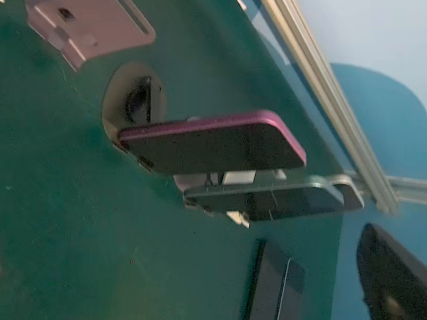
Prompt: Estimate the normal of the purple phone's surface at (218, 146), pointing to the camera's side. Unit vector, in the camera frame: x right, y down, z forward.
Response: [-0.17, 0.90, -0.39]

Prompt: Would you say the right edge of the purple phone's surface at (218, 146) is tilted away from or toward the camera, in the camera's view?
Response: toward

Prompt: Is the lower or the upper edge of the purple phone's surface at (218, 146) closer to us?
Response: upper

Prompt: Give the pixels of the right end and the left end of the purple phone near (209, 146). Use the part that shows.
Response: (303, 138) and (118, 154)

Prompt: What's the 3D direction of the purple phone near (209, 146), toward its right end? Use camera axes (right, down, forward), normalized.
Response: [0.86, -0.06, -0.51]

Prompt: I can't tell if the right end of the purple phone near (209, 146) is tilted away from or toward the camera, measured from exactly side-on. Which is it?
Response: toward

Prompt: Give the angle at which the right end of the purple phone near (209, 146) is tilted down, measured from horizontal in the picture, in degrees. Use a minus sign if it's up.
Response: -5

